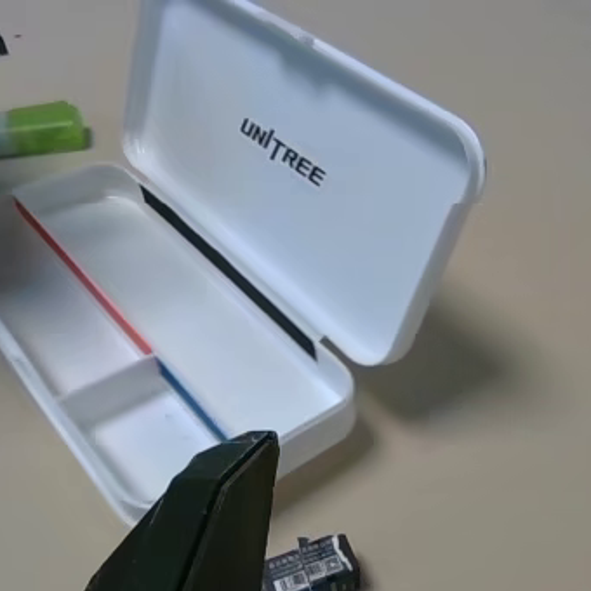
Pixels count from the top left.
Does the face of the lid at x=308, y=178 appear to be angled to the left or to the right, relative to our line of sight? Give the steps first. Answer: Normal (right, down, forward): (-0.76, -0.01, -0.65)
Result: To the left.
